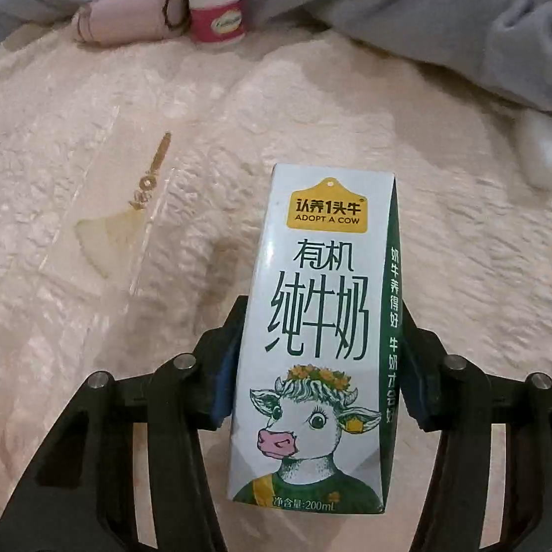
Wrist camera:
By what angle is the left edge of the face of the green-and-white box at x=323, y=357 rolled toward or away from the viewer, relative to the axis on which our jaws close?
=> 2° away
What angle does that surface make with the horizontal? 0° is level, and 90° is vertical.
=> 7°
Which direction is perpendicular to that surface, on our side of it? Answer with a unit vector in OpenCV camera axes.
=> [-0.14, -0.34, -0.93]
